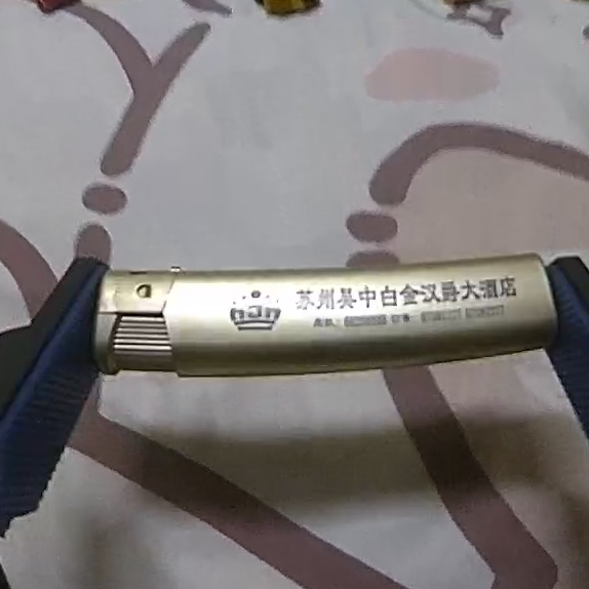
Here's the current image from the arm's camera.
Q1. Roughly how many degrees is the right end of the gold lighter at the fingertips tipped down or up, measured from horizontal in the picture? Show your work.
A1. Ends: right <557, 300>; left <93, 323>
Result: 3 degrees up

